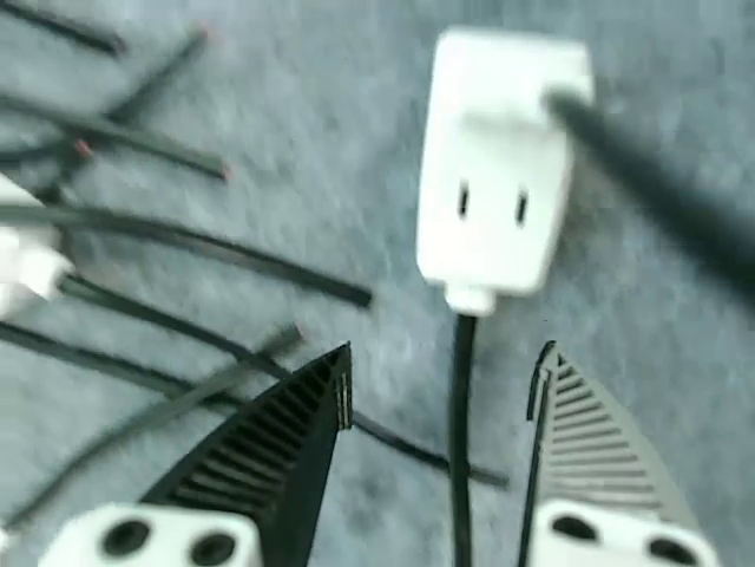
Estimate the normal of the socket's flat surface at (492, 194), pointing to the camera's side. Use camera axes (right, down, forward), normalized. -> (-0.16, 0.37, -0.92)
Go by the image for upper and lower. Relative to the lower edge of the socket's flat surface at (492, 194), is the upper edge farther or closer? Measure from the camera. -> closer
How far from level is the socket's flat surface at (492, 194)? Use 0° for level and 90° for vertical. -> 4°
